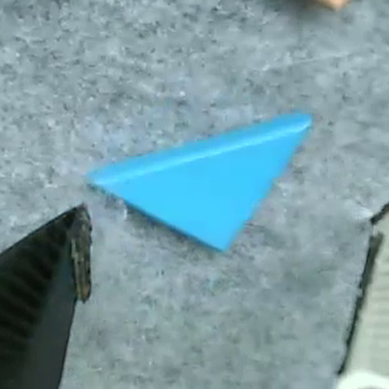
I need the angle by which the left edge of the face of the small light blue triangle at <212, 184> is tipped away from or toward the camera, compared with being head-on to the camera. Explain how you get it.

Normal (right, down, forward): [0.05, 0.39, -0.92]
Result: Toward by 5 degrees.

